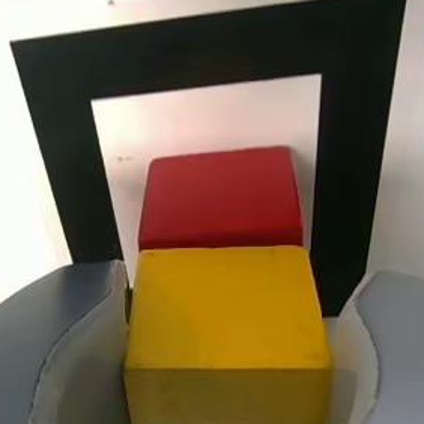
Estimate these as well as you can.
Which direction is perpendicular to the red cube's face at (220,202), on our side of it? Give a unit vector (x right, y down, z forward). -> (-0.06, -0.83, -0.56)
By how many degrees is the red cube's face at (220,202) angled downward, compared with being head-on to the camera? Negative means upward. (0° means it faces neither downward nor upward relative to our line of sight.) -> -57
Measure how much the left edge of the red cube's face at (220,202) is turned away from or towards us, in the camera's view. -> away by 6 degrees
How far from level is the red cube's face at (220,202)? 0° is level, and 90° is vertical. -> 90 degrees
